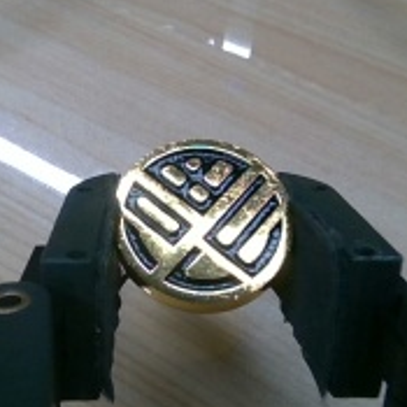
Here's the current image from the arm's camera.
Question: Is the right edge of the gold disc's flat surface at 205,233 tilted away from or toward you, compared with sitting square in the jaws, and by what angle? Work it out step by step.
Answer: Normal (right, down, forward): x=-0.01, y=-0.43, z=-0.90
Line between the fingertips: x=0.99, y=0.00, z=0.11
Result: toward by 6°

